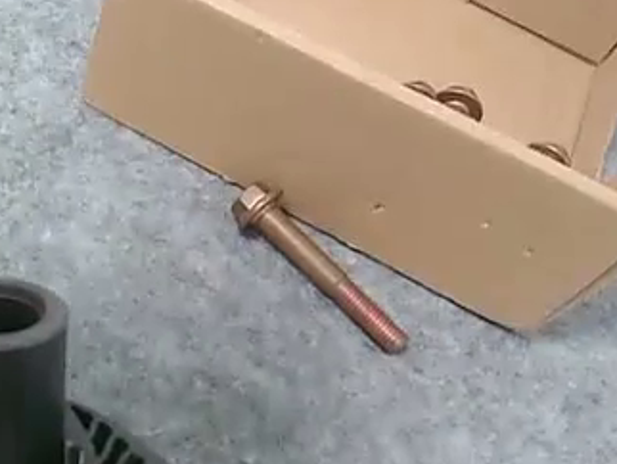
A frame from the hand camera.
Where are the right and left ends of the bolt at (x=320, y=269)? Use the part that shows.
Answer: (x=403, y=349) and (x=241, y=193)
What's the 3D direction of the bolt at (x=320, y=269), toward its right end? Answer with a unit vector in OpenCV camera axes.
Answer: x=0.70, y=0.71, z=-0.08
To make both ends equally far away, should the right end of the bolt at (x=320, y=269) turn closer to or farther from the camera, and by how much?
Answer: turn it 3° farther from the camera
